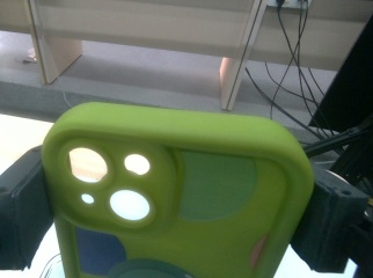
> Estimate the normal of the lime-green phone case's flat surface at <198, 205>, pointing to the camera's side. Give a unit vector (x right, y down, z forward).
[0.02, 0.39, -0.92]
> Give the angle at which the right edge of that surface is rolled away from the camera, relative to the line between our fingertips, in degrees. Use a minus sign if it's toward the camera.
-10
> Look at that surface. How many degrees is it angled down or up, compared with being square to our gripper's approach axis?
down by 5 deg
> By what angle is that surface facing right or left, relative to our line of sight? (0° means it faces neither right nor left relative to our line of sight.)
right by 3 deg
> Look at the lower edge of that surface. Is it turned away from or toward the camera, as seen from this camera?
away from the camera
